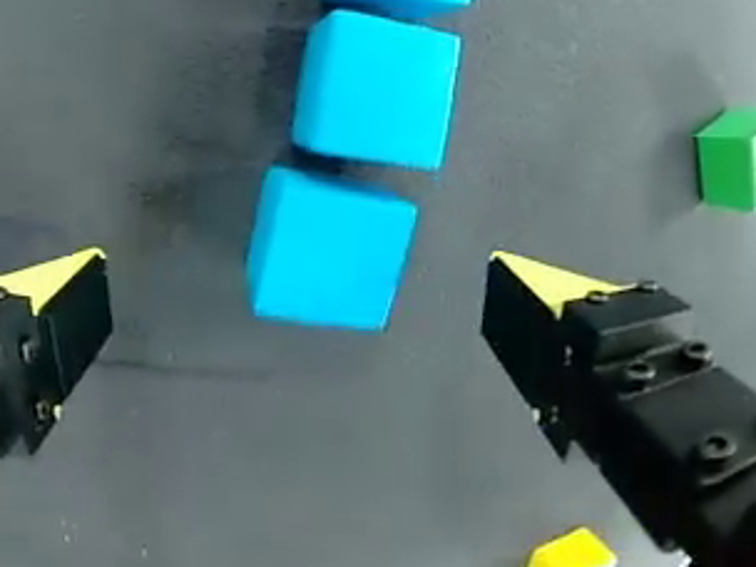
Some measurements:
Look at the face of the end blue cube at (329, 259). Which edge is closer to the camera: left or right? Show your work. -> Normal (right, down, forward): [0.30, 0.35, -0.89]
Result: the left edge
